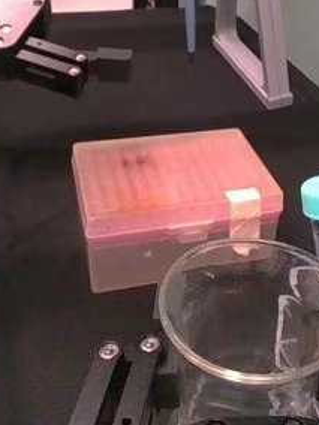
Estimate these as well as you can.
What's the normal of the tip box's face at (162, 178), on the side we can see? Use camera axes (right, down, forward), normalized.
x=0.04, y=-0.76, z=-0.65

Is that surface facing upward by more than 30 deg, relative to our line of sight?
Yes.

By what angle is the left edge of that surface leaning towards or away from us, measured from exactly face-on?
4 deg towards.

